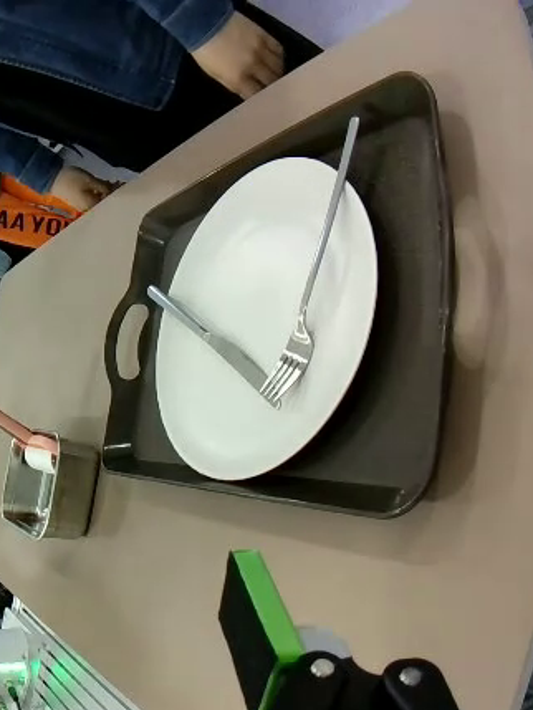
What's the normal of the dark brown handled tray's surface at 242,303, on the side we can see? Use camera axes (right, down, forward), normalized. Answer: (-0.69, -0.25, -0.68)
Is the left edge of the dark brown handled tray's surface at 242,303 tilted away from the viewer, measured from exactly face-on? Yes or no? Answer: Yes.
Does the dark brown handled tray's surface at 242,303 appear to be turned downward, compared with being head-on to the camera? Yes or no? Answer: No.
